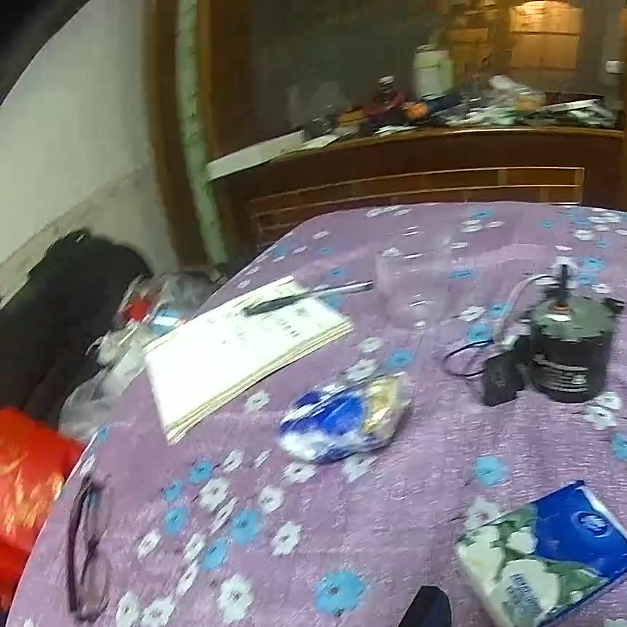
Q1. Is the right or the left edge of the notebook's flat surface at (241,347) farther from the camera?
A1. Left

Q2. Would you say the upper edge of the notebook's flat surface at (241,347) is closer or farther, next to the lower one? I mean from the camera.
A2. Farther

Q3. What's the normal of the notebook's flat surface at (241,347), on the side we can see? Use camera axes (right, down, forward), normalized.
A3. x=-0.22, y=-0.87, z=-0.44

